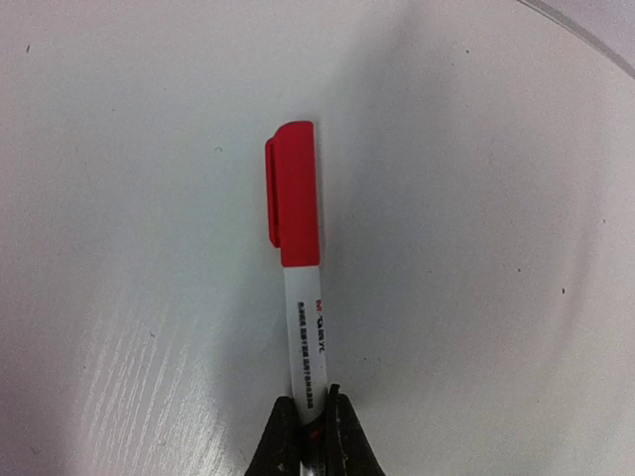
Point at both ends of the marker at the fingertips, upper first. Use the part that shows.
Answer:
<282, 122> and <318, 439>
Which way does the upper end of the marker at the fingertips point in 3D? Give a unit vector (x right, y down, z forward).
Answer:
[-0.12, -0.98, 0.15]
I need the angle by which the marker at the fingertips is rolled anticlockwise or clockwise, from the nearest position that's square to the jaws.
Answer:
8° anticlockwise.
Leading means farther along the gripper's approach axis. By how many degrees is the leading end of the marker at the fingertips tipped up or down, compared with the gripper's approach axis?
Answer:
54° up.
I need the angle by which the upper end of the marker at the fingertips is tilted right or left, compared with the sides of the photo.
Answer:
6° left.
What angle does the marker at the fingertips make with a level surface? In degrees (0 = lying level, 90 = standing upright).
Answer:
3°.
